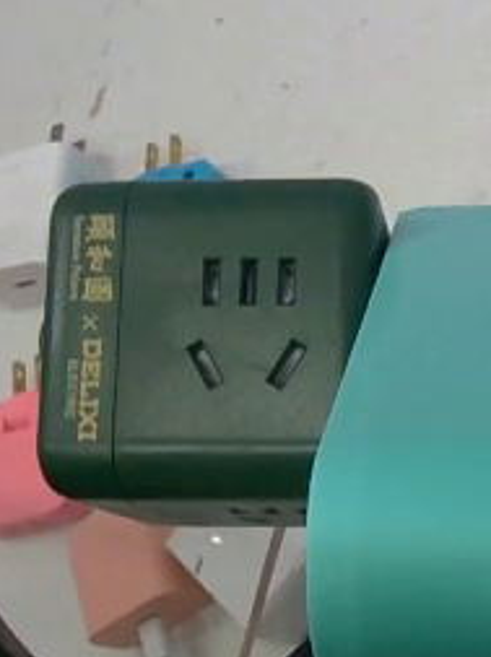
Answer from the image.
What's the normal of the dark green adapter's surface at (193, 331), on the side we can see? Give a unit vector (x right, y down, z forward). x=-0.22, y=-0.31, z=-0.92
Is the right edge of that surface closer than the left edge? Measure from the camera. yes
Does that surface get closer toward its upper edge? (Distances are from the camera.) no
